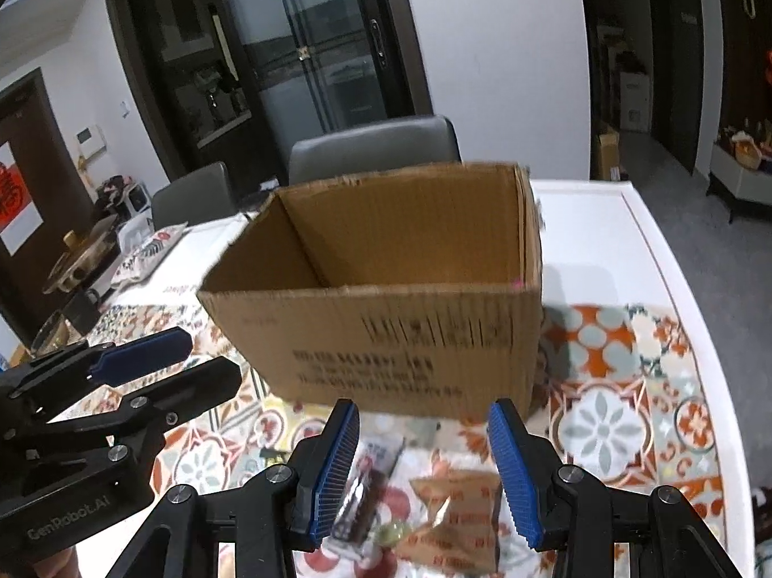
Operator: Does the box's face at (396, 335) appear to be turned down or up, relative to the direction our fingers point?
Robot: down
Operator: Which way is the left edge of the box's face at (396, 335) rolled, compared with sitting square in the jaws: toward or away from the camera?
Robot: away from the camera
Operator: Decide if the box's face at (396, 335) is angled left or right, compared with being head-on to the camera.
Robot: left
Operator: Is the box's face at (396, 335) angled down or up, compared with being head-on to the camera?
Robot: down
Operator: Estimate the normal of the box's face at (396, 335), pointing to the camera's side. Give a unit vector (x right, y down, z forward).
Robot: (-0.25, 0.70, -0.67)
